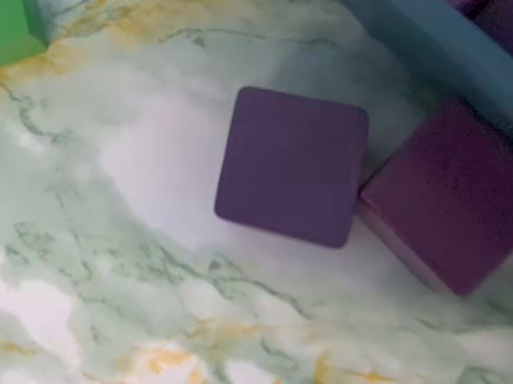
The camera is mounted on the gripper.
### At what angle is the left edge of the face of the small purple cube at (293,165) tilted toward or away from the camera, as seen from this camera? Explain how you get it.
Normal (right, down, forward): [-0.13, -0.09, -0.99]
Result: away from the camera by 5°

